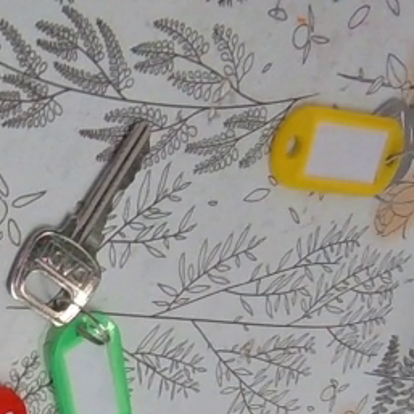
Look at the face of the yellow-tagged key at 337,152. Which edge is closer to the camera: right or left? left
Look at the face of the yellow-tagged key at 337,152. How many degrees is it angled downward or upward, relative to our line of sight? 7° down
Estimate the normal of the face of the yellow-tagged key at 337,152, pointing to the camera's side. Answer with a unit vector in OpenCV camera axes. [0.68, 0.11, -0.72]
